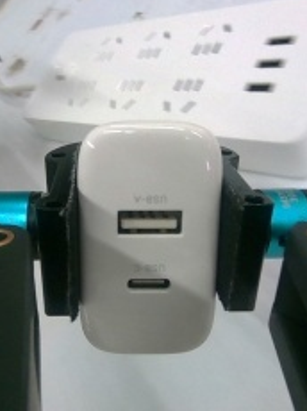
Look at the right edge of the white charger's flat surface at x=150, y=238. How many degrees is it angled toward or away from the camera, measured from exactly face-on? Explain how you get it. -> Normal (right, down, forward): (0.06, 0.23, -0.97)
Result: Away by 3 deg
